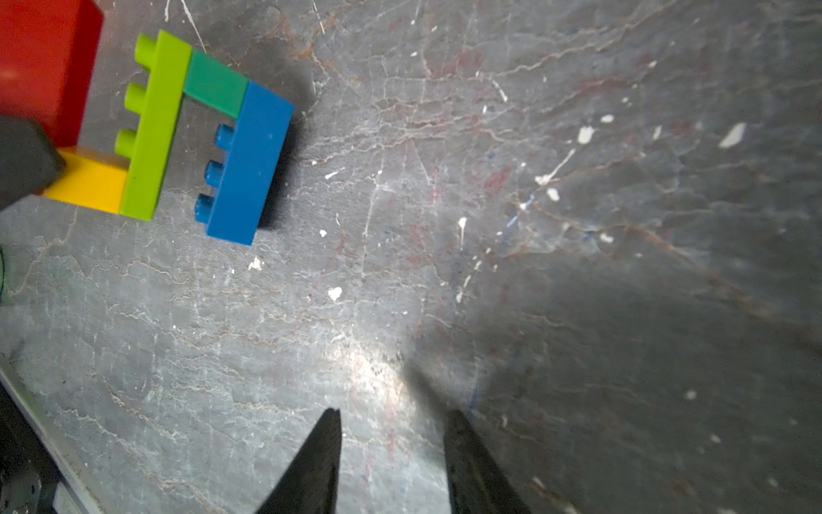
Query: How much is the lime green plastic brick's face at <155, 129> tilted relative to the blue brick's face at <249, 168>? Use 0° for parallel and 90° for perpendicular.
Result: 4 degrees
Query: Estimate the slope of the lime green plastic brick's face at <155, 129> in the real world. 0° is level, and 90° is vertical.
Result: 58 degrees
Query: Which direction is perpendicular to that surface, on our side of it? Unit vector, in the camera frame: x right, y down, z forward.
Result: [0.53, 0.34, -0.77]
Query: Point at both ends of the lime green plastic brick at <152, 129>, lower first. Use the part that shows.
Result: <136, 218> and <170, 34>
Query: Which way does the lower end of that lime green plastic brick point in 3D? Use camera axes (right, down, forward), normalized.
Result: [-0.35, 0.93, 0.15]
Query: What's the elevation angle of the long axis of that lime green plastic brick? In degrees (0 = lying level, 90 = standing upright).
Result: 3 degrees
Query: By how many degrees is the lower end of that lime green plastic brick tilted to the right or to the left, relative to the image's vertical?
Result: 10 degrees left
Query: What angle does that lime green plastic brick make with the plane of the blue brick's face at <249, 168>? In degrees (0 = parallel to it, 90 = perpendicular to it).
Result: 2 degrees
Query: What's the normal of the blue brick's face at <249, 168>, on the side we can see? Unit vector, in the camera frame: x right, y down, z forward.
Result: [0.57, 0.37, -0.73]
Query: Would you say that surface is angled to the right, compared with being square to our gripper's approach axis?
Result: yep
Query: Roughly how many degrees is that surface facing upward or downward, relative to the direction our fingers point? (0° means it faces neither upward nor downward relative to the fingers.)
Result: 0 degrees
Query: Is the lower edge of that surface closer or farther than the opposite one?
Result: farther
